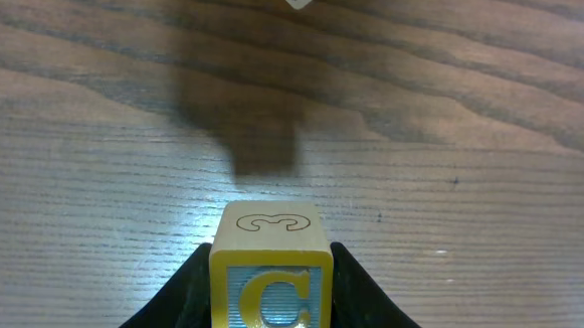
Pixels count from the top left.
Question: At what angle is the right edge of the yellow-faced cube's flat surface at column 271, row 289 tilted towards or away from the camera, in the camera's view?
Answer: away from the camera by 1 deg

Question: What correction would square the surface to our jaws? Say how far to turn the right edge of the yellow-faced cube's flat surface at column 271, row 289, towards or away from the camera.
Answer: 0 deg

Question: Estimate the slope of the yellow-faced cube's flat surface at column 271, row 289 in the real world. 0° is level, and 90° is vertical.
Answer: 7 deg

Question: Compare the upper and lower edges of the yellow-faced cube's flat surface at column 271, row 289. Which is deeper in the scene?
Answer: the lower edge

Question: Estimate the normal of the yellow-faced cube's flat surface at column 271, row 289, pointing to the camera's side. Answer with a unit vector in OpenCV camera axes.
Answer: x=0.08, y=0.26, z=-0.96

